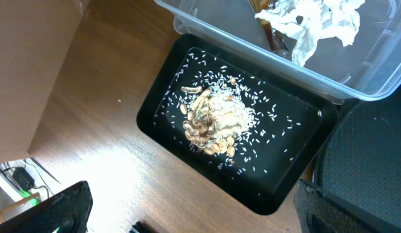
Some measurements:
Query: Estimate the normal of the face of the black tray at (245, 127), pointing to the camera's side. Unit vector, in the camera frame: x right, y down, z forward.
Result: [-0.30, -0.03, -0.95]
